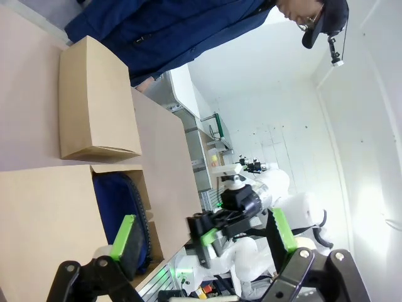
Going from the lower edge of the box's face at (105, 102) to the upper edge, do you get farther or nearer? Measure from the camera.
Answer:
farther
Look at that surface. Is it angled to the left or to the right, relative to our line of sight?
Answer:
right
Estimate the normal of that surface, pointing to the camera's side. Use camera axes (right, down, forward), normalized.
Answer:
x=0.94, y=-0.25, z=-0.23
